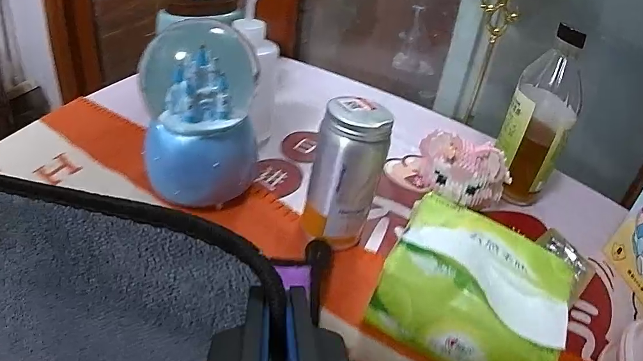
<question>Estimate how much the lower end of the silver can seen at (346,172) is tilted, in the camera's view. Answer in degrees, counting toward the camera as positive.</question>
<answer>-29</answer>
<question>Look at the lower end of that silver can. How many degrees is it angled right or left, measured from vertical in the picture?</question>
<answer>left by 16°</answer>
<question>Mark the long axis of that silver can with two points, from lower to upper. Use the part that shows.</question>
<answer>(324,245) and (366,98)</answer>
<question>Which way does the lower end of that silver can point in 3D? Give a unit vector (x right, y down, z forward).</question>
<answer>[-0.21, 0.84, 0.50]</answer>
